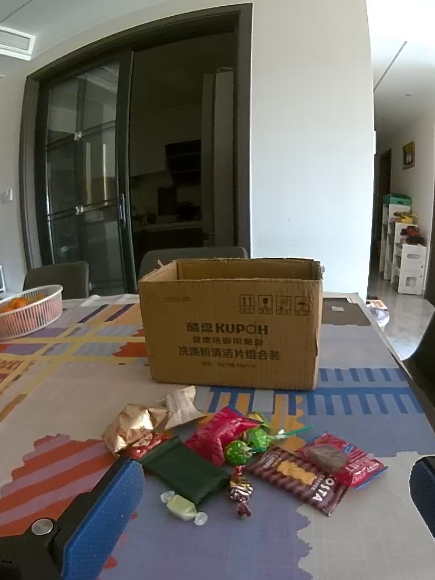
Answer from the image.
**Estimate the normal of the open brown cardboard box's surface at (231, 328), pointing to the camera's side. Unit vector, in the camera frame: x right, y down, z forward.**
[-0.26, 0.28, -0.92]

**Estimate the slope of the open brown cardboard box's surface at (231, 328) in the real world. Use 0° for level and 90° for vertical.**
88°

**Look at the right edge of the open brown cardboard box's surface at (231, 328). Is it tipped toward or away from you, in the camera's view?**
toward

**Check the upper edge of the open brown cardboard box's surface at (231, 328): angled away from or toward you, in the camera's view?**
toward

